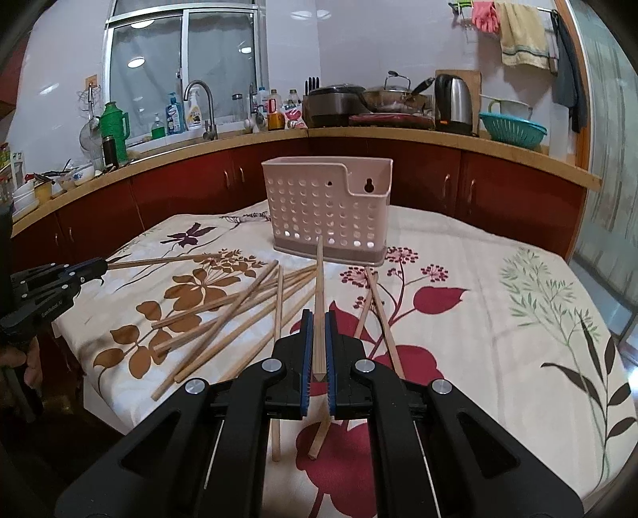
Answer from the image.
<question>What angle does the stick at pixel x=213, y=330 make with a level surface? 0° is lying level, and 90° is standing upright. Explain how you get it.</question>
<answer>Ends: upper x=277, y=261; lower x=154, y=400
Axis, lower to upper (right, down, forward): (0.40, -0.54, 0.74)
Up: (-0.06, -0.86, -0.51)
Result: 3 deg</answer>
